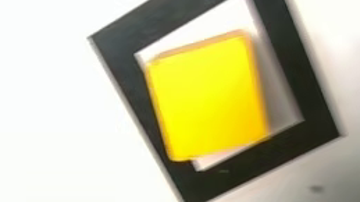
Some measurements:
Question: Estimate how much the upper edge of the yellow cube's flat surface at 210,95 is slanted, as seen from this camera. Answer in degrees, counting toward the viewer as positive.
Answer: 9

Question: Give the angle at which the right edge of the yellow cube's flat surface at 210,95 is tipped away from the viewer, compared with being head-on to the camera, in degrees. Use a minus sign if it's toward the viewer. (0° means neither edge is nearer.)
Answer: -3

